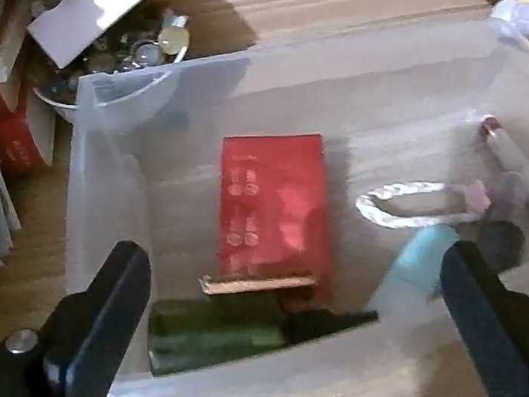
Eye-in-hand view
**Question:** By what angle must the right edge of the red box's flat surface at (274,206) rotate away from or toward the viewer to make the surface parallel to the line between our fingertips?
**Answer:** turn it 1° toward the viewer

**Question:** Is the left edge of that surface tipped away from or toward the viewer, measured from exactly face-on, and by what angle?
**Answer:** 0°

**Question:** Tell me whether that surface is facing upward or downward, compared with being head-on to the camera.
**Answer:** up

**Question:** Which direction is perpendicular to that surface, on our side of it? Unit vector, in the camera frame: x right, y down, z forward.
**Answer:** (-0.02, -0.38, -0.92)

